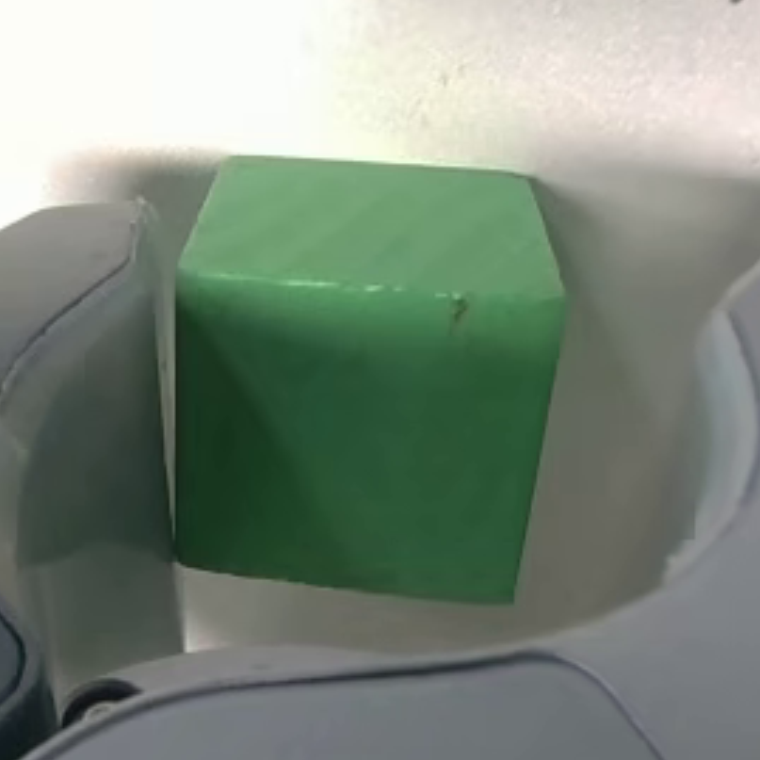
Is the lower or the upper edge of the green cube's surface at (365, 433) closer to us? Upper.
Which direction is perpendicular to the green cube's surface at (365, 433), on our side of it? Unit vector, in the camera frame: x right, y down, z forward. x=0.00, y=0.40, z=-0.92
